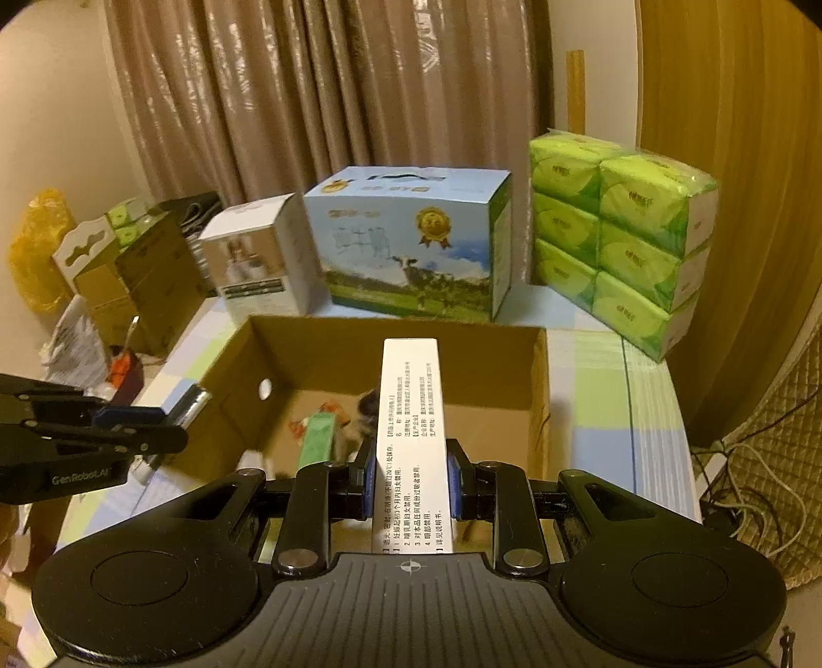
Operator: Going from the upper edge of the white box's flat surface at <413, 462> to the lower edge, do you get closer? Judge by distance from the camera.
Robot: Yes.
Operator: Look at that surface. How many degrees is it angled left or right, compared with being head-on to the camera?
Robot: Left by 2 degrees.
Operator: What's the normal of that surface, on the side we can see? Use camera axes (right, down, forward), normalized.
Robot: x=-0.03, y=-0.81, z=-0.59
